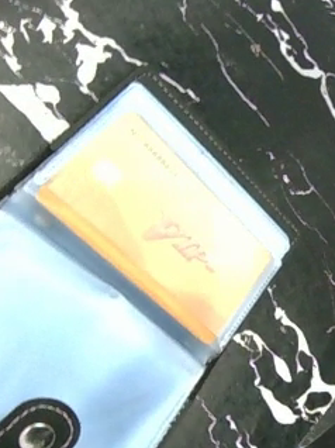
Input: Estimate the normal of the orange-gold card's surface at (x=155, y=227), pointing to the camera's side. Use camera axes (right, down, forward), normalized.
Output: [0.45, -0.19, -0.87]
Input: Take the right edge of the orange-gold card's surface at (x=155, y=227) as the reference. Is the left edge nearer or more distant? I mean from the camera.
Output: Nearer
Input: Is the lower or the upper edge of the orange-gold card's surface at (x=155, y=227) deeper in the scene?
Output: Upper
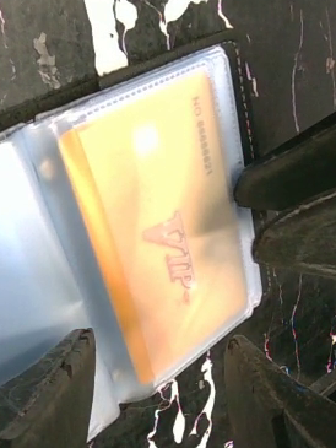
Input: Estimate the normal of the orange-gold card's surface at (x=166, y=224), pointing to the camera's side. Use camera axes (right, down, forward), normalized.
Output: [0.67, 0.19, -0.72]
